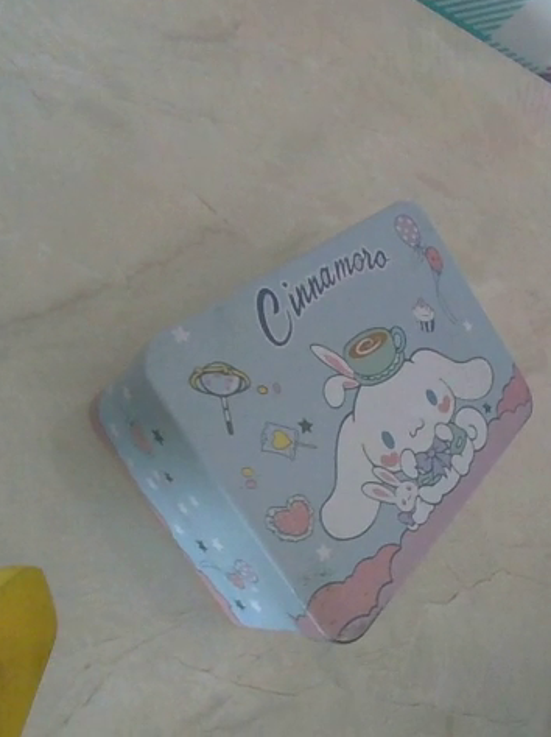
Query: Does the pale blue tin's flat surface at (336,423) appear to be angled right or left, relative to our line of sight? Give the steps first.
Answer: Normal (right, down, forward): (0.50, -0.27, -0.82)
Result: Right.
